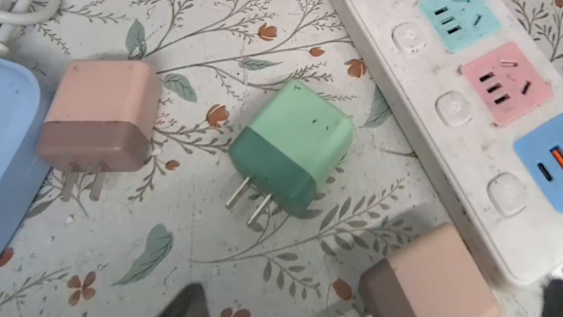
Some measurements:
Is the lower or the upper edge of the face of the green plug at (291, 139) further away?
The upper edge
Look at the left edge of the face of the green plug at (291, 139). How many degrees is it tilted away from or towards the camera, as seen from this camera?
4 degrees away from the camera
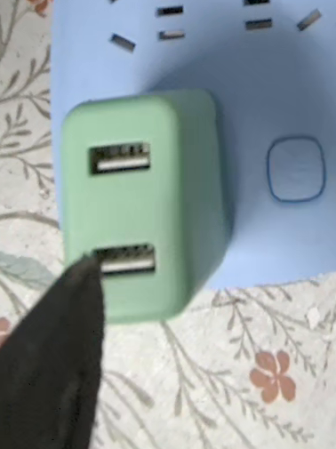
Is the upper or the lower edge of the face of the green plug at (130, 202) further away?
The lower edge
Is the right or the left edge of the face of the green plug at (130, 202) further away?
The left edge
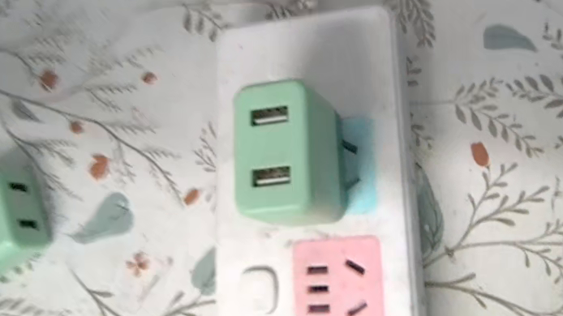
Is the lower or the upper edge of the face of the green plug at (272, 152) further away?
The upper edge
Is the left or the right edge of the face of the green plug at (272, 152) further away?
The left edge
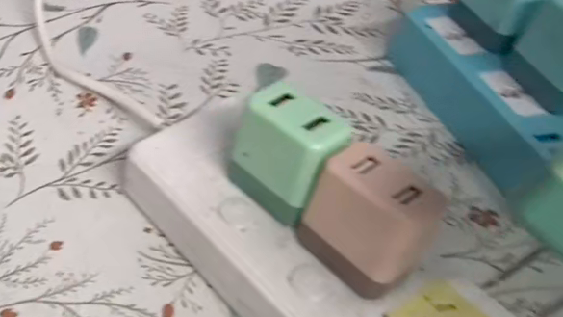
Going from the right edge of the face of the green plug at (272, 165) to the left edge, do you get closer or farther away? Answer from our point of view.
Farther away
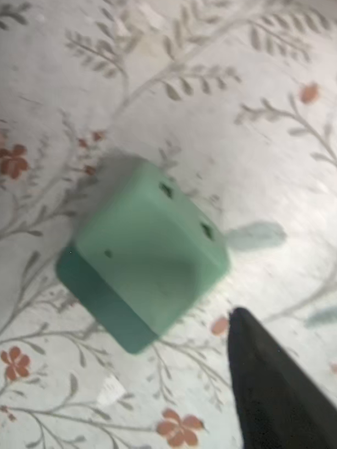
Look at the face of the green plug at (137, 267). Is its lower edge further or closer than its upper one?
Further
